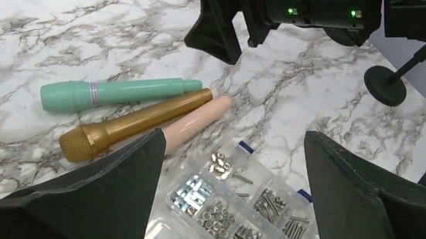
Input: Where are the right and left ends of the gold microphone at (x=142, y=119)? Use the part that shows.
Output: (x=211, y=92) and (x=62, y=151)
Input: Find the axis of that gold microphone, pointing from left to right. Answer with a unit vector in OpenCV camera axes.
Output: [0.79, -0.37, 0.49]
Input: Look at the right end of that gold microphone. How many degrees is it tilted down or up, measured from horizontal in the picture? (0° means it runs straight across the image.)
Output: 22° up
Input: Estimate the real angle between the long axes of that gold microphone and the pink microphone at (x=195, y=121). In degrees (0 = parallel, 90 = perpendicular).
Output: 8°
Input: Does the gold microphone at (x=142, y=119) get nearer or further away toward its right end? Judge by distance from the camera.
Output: further away
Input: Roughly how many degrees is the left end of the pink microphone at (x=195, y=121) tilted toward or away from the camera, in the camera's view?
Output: 29° toward
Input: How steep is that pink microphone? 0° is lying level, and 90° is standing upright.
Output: 3°
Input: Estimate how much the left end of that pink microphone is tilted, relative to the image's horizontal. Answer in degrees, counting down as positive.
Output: 33
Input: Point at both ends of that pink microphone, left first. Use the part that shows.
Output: (x=159, y=145) and (x=229, y=99)
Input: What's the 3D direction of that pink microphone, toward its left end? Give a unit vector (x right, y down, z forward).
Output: [-0.71, 0.48, -0.52]
